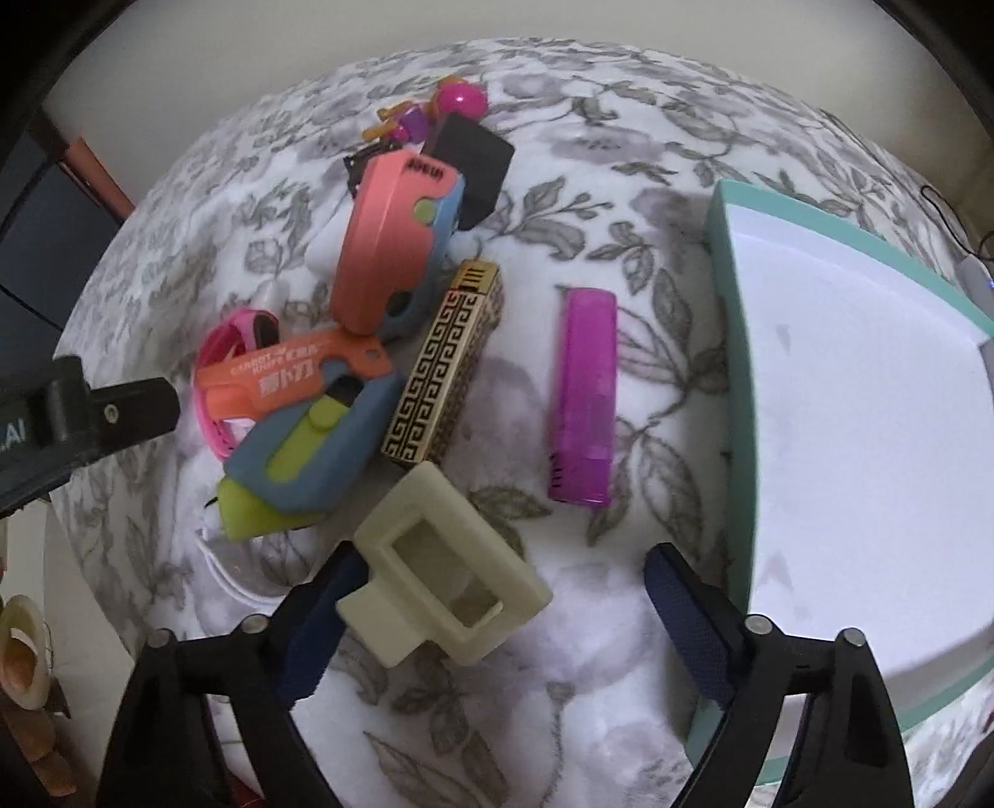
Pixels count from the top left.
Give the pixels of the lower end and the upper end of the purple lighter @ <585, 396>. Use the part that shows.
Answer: <576, 505> and <589, 288>
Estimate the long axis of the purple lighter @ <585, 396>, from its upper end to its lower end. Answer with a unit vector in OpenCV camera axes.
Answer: x=-0.14, y=0.92, z=-0.36
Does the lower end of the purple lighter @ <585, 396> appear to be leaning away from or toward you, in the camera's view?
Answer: toward
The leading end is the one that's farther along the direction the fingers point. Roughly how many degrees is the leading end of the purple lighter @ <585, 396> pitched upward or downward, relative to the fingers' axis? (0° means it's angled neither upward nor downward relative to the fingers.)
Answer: up by 59°
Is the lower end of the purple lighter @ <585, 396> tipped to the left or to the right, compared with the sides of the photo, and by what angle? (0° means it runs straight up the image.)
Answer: left by 3°
